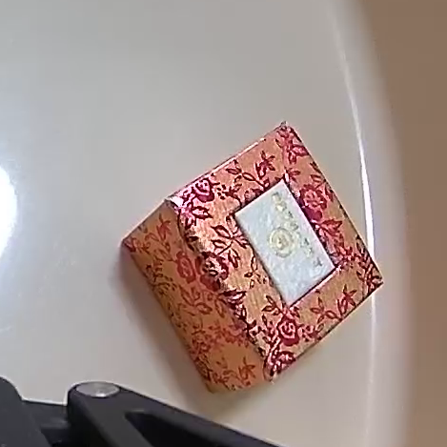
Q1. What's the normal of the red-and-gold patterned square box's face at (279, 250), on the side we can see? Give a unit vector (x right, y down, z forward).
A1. [0.46, -0.27, -0.85]

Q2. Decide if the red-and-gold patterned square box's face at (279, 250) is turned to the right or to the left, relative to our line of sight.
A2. To the right

